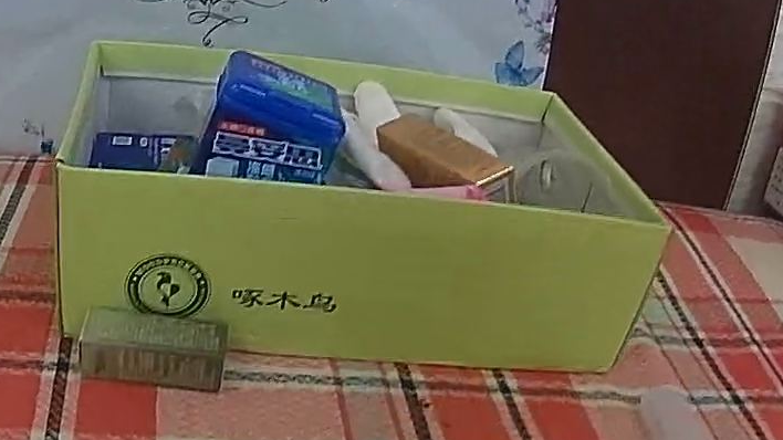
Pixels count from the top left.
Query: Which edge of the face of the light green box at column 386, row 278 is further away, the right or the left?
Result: right
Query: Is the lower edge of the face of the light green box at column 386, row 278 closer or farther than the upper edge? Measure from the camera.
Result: farther
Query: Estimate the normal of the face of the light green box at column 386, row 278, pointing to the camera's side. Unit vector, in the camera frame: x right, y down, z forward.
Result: [0.20, 0.52, -0.83]
